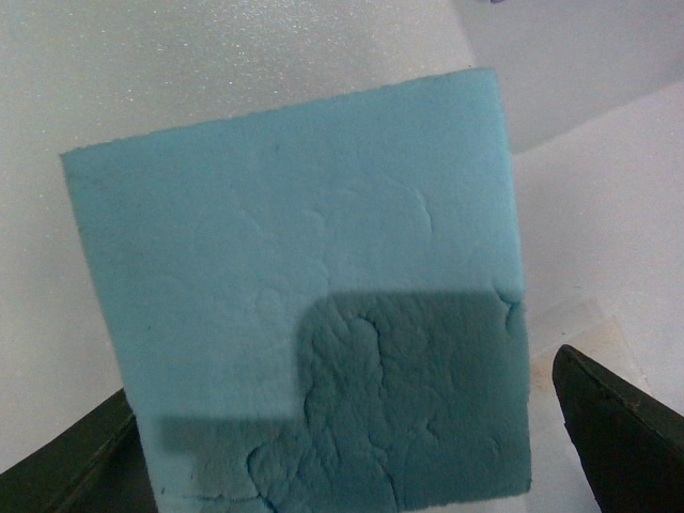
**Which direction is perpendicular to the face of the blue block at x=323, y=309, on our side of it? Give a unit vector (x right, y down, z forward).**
x=0.02, y=0.11, z=-0.99

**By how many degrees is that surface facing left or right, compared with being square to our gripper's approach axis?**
right by 1°

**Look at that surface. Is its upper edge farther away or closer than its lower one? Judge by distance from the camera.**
closer

